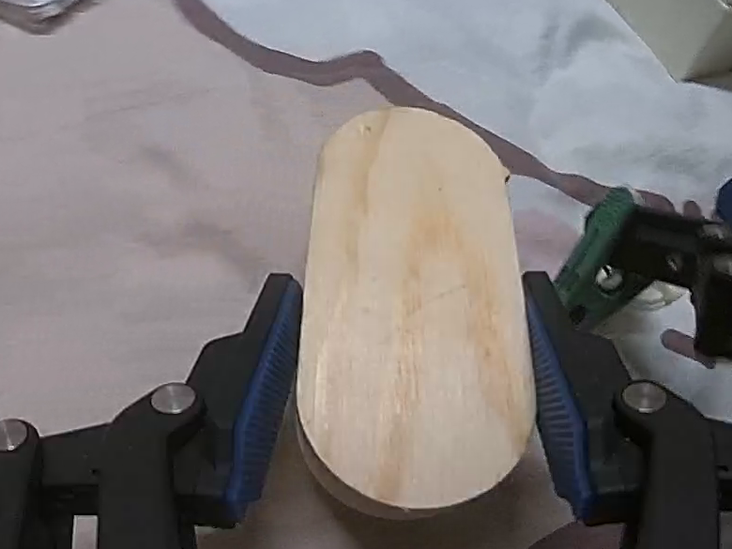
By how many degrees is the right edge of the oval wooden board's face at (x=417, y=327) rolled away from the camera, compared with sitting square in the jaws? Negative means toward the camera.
3
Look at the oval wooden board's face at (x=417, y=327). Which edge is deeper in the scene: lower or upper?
Upper.
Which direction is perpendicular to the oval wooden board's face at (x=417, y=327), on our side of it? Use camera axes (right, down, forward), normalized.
x=0.01, y=-0.45, z=-0.89
